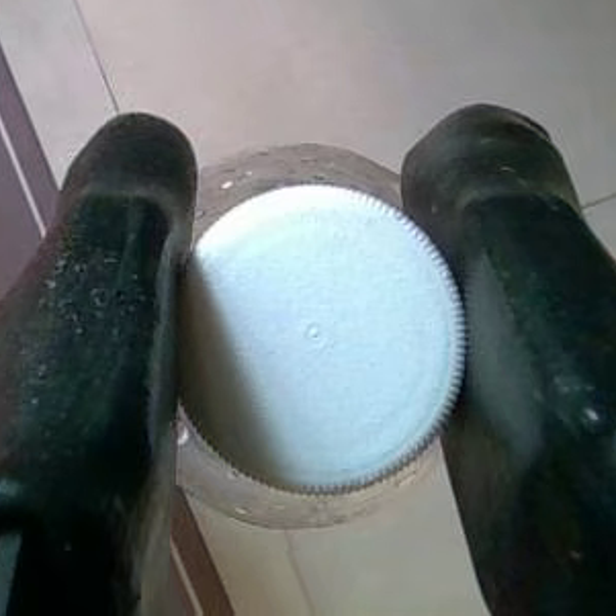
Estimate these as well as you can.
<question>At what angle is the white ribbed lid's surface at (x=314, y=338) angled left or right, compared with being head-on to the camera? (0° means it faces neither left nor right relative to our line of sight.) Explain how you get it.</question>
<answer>Normal (right, down, forward): (-0.08, 0.06, -0.99)
Result: 4 degrees left</answer>
